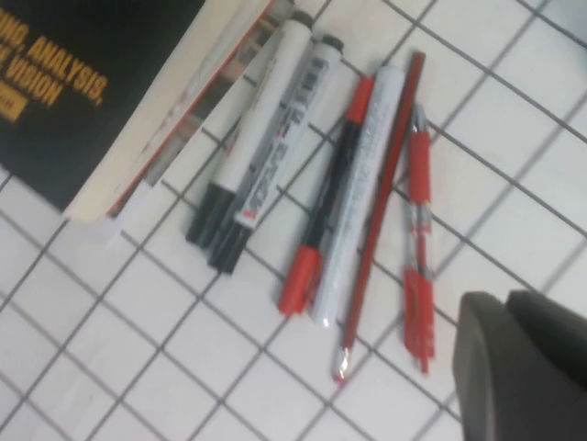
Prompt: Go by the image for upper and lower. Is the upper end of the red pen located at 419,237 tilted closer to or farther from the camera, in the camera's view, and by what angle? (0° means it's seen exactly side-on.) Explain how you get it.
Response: Ends: upper 421,104; lower 419,372
Axis, lower to upper (right, down, forward): (0.01, -1.00, 0.04)
Result: Farther by 1 degree.

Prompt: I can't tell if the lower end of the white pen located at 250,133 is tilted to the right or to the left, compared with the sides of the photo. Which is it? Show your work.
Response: Ends: lower 195,244; upper 309,15
Result: Left.

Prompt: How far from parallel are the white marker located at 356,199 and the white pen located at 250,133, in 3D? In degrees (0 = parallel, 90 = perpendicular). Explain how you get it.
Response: Ends: upper 394,67; lower 321,325
Axis, lower to upper (right, down, forward): (0.27, -0.96, -0.01)
Other ends: upper 309,15; lower 195,244
Other axis, lower to upper: (0.45, -0.89, -0.02)
Result: 11 degrees.

